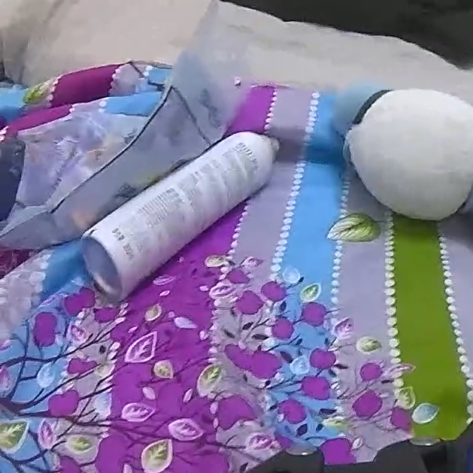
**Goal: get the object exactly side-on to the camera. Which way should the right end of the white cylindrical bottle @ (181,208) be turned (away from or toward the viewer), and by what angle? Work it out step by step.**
Ends: right (273,140); left (95,283)
Axis, left to right (right, down, forward): (0.62, -0.51, 0.60)
Result: Turn it 35 degrees toward the viewer.

